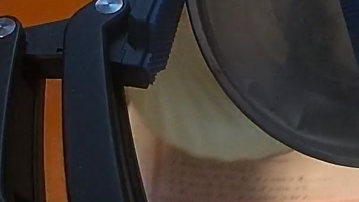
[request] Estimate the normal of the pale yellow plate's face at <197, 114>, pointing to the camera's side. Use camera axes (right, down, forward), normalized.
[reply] (-0.10, -0.02, -1.00)
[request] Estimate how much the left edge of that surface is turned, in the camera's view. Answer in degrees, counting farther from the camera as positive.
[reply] 3
